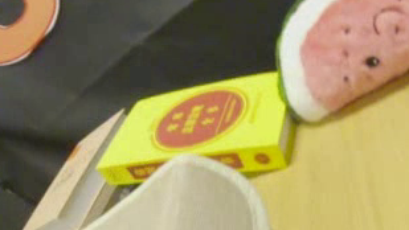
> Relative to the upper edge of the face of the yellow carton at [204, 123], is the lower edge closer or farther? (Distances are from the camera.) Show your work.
Normal (right, down, forward): (-0.40, -0.73, -0.55)
Result: Closer
